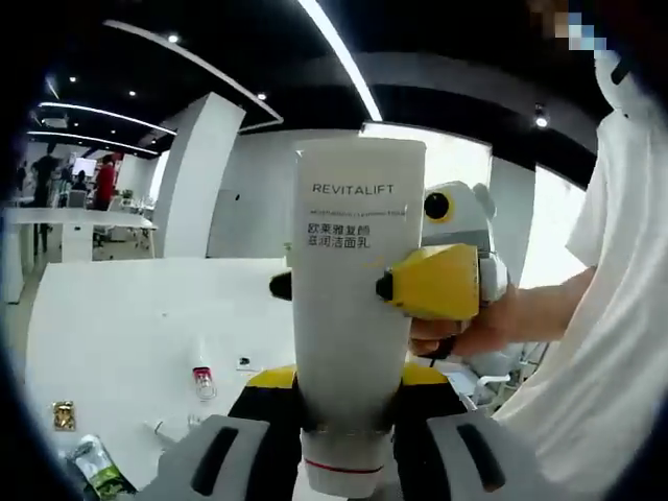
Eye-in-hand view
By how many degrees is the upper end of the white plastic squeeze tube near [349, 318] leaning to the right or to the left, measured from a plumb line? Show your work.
Ends: upper [356, 135]; lower [337, 496]
Axis, lower to upper (right, down, forward): x=0.04, y=-1.00, z=-0.07
Up: x=0.25, y=-0.96, z=-0.08
Result: 12 degrees to the left.

